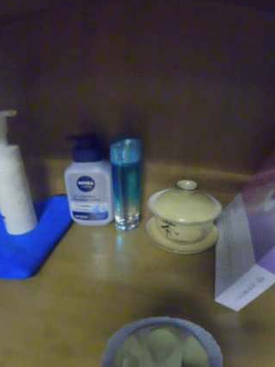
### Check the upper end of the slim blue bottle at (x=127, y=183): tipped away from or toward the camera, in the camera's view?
toward

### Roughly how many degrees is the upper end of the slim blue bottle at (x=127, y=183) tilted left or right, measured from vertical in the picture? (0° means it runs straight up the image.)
0 degrees

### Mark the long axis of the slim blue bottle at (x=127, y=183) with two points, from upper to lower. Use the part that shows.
(x=127, y=137) and (x=127, y=230)

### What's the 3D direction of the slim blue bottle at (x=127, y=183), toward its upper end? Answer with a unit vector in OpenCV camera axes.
(0.01, -0.86, -0.51)

